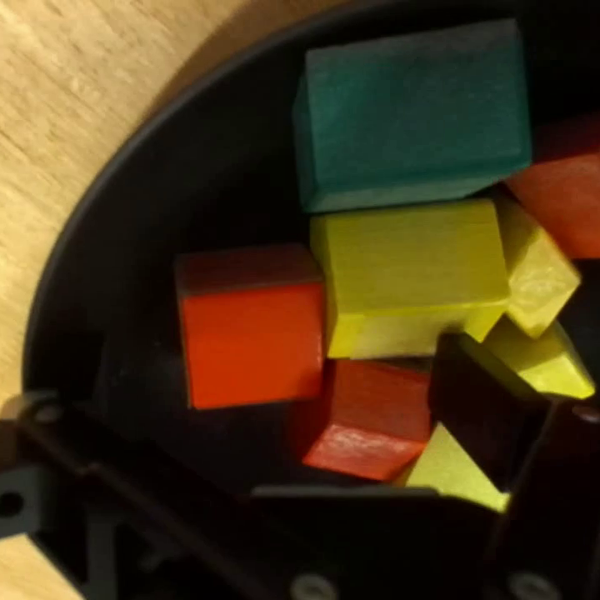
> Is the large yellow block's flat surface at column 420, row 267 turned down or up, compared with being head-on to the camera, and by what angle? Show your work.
Normal (right, down, forward): [0.13, -0.12, -0.98]
Result: Up by 10°
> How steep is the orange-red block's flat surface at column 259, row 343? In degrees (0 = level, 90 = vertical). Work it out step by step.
Normal (right, down, forward): [0.27, 0.46, -0.85]
Up: [0.15, 0.46, -0.88]
Result: 7°
